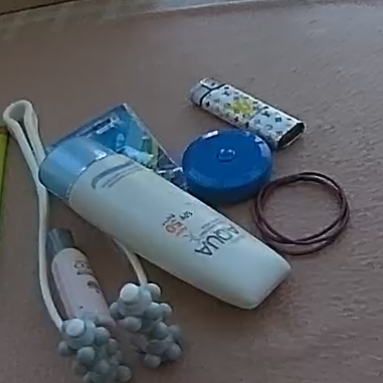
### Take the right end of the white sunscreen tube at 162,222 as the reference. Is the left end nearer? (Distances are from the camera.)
no

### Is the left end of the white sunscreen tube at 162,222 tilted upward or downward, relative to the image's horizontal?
up

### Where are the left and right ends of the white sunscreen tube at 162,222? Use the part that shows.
48,150 and 278,291

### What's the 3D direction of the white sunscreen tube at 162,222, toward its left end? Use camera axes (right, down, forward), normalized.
[-0.78, -0.44, 0.44]

